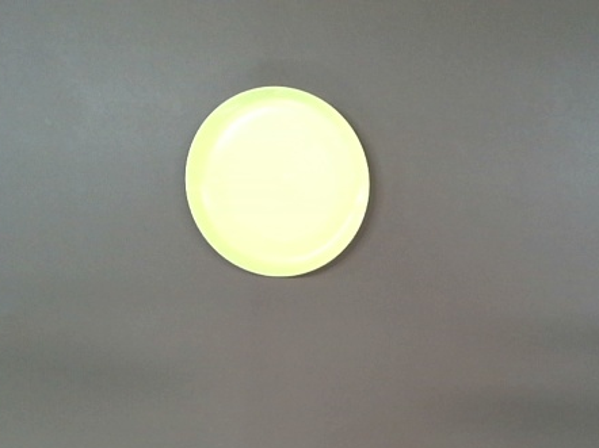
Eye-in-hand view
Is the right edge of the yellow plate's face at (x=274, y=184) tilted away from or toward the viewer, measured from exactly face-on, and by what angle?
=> 10° toward the viewer
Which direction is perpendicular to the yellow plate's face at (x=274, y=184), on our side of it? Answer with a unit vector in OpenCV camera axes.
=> (-0.12, 0.06, -0.99)
